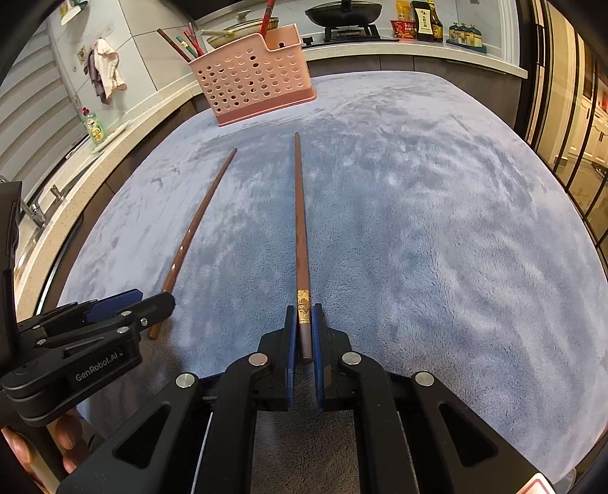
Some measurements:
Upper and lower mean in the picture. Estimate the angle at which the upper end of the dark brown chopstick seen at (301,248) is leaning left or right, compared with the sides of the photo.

Left by 2°.

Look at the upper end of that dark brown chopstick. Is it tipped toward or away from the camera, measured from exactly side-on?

Away.

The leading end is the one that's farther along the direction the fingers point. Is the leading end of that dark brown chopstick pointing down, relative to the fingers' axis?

Nope.

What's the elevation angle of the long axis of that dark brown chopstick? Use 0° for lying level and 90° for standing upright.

1°.

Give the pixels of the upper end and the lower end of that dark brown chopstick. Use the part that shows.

(297,132) and (306,363)

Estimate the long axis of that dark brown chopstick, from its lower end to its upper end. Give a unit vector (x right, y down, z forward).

(-0.04, -0.77, 0.64)

